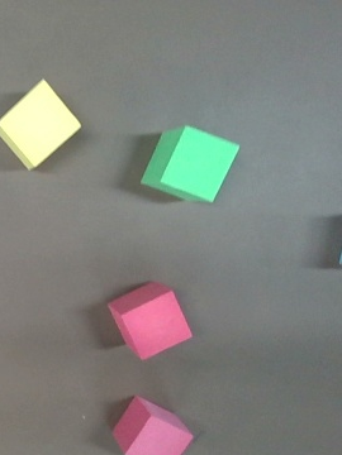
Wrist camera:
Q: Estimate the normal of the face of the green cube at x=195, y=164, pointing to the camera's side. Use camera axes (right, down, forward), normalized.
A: (0.36, 0.09, -0.93)
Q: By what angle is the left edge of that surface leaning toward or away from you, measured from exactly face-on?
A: toward by 23°
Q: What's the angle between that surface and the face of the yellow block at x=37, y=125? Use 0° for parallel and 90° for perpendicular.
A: 0°
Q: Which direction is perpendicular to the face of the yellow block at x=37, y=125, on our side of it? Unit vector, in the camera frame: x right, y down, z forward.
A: (0.36, 0.08, -0.93)
